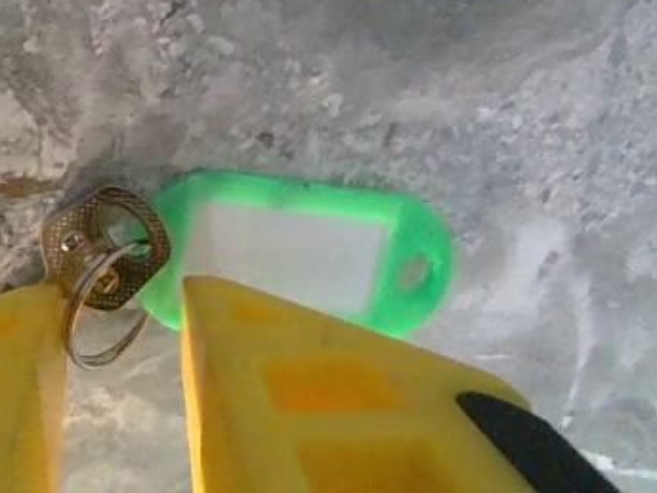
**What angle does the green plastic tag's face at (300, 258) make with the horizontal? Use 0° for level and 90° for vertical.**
4 degrees

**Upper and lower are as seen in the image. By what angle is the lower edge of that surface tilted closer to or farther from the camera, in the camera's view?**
30 degrees farther

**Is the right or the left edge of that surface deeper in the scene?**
right

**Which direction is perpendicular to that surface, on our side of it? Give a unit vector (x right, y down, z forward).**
[0.44, 0.44, -0.78]

